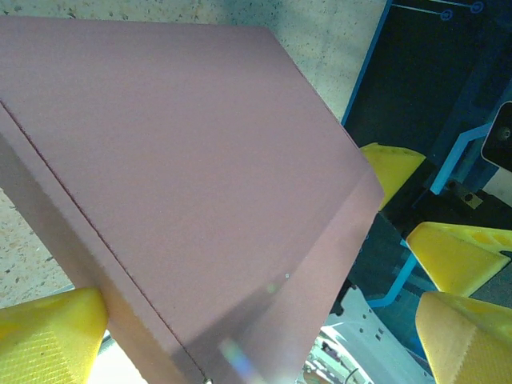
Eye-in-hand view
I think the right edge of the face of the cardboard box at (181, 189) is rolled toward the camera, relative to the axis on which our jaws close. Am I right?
nope
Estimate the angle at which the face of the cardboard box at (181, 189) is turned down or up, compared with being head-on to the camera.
up by 29°
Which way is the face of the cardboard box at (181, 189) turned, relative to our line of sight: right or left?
right
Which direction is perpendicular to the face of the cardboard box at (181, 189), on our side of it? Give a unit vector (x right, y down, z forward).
x=0.61, y=-0.43, z=-0.67
